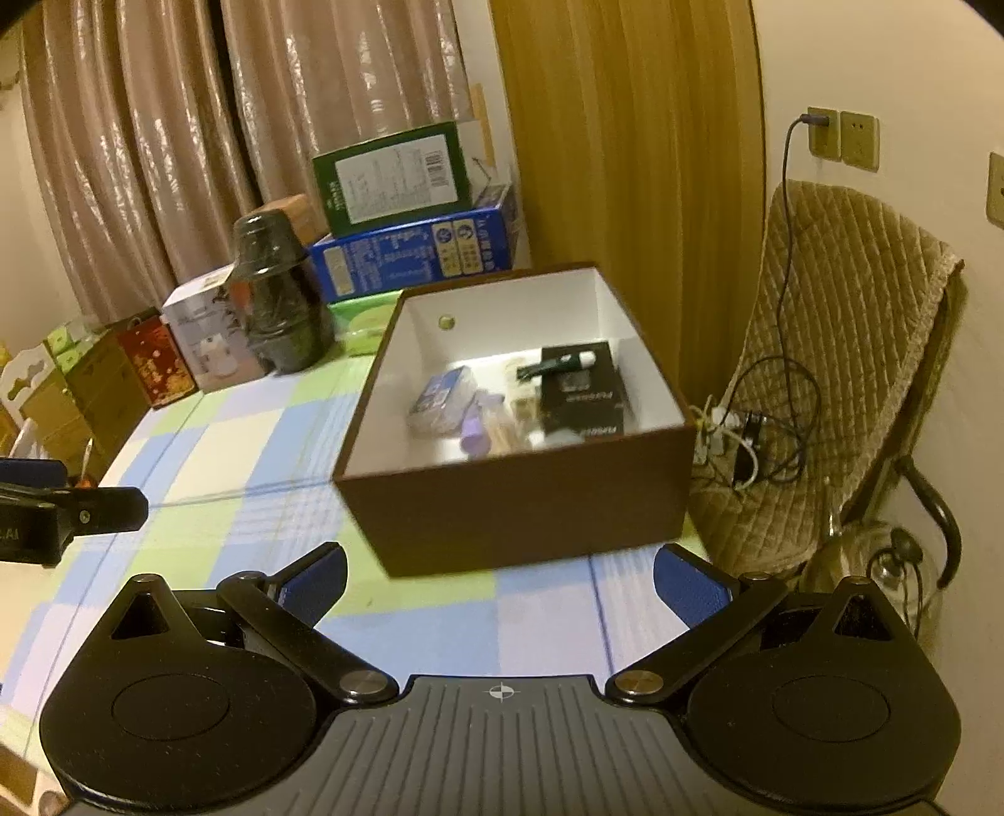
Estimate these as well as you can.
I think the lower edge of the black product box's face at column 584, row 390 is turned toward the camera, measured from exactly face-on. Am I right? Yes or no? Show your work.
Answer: Normal (right, down, forward): x=-0.18, y=-0.79, z=-0.58
Result: yes
